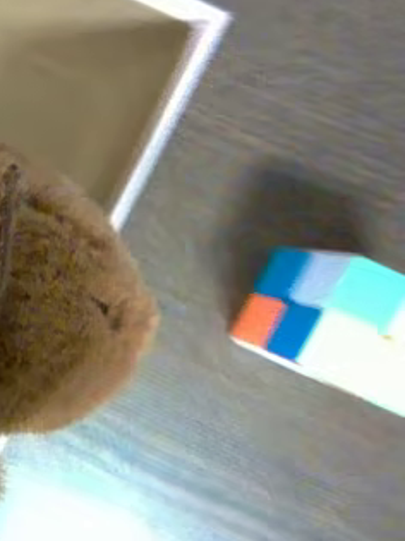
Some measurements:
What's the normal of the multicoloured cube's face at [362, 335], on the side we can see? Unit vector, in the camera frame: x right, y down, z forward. [0.40, 0.09, -0.91]
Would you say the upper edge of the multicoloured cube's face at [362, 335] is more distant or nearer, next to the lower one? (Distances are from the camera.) Nearer
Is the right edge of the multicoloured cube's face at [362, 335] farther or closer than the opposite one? Farther
